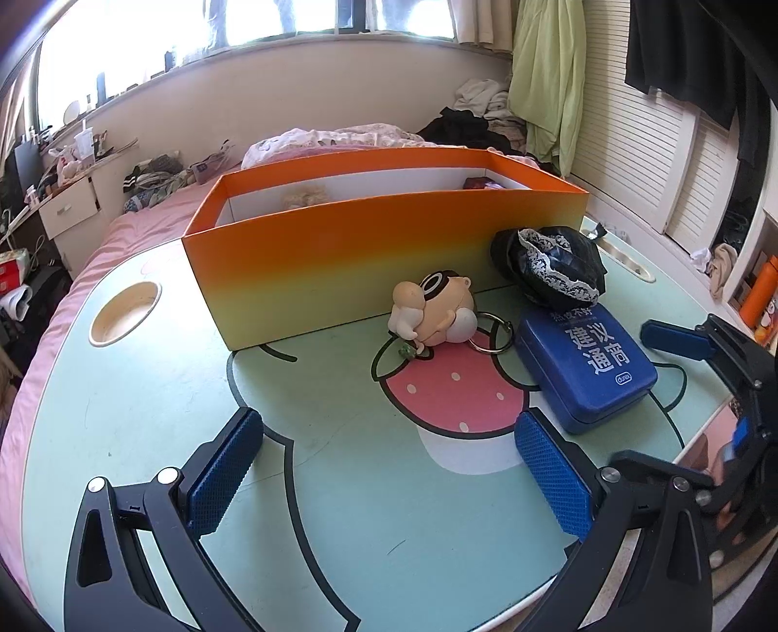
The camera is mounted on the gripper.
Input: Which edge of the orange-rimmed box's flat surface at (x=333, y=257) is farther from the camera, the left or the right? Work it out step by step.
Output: Normal (right, down, forward): (0.33, 0.63, -0.71)
Result: Right
